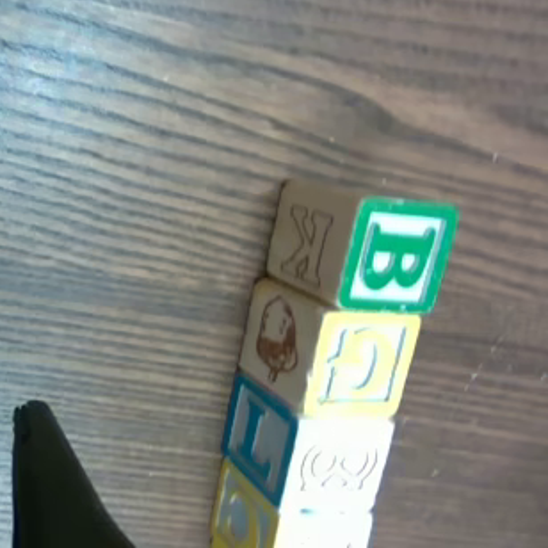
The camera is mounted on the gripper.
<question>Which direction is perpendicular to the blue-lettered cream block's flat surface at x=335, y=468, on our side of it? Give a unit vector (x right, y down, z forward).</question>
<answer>(0.54, 0.27, -0.79)</answer>
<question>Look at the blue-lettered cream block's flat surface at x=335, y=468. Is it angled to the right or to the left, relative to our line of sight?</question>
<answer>to the right</answer>
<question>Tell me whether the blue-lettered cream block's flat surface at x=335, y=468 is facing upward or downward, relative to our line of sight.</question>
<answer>downward</answer>
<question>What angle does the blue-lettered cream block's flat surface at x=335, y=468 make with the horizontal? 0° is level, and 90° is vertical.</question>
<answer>1 degree</answer>
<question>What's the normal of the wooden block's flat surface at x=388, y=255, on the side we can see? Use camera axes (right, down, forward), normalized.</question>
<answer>(0.56, 0.27, -0.78)</answer>
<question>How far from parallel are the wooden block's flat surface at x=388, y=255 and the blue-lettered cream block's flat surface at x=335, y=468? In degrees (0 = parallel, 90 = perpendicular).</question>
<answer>1 degree</answer>
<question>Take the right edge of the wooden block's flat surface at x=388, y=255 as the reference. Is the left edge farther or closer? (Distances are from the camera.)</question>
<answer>closer</answer>
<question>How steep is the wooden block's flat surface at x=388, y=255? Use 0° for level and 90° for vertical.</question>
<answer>0 degrees</answer>
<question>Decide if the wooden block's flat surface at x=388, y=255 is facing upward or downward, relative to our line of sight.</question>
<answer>downward</answer>
